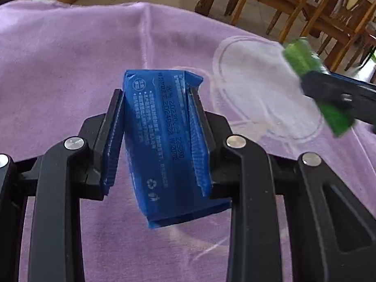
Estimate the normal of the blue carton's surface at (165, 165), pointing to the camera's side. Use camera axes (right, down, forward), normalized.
(0.15, -0.13, -0.98)
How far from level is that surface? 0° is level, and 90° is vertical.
27°.
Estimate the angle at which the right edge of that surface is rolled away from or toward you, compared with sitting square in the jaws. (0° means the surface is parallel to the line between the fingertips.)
Away from me by 1°.
